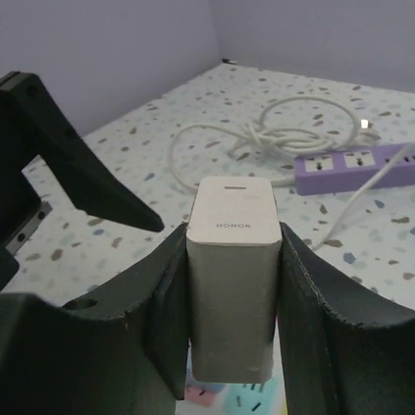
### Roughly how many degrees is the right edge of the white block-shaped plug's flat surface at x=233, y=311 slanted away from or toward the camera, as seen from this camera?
0 deg

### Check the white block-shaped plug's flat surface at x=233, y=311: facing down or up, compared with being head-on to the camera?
down

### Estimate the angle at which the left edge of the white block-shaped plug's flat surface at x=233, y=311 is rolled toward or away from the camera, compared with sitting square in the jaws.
0 deg

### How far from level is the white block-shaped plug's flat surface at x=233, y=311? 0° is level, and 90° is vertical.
77 deg

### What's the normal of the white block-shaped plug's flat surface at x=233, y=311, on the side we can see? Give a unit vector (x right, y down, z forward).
x=-0.07, y=0.44, z=-0.89

